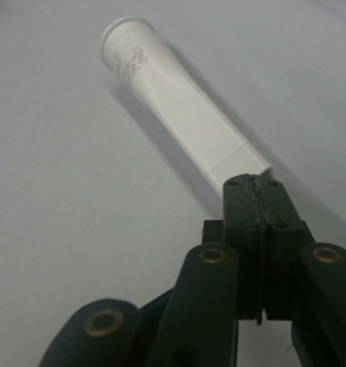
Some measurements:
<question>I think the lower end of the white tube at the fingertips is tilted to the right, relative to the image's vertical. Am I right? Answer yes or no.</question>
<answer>yes</answer>
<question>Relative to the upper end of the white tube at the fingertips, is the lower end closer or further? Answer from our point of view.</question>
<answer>closer</answer>
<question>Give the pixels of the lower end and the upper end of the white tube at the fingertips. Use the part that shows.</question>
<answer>(249, 187) and (112, 23)</answer>
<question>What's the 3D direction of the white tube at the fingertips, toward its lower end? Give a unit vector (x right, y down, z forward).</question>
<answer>[0.57, 0.76, -0.32]</answer>
